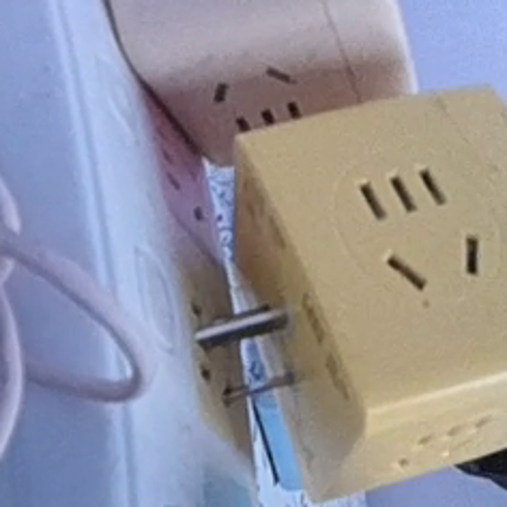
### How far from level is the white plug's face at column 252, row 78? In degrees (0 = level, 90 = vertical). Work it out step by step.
Normal (right, down, forward): [0.05, 0.85, -0.53]
Up: [0.94, -0.26, -0.21]
Result: 87°

